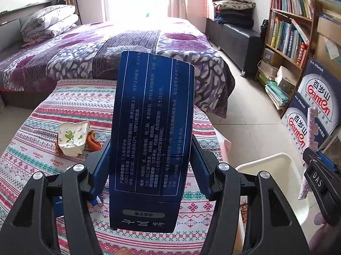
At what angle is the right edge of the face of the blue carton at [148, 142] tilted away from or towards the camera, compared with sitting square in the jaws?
Away from the camera by 2°

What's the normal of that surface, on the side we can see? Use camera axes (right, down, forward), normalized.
x=0.18, y=0.03, z=-0.98

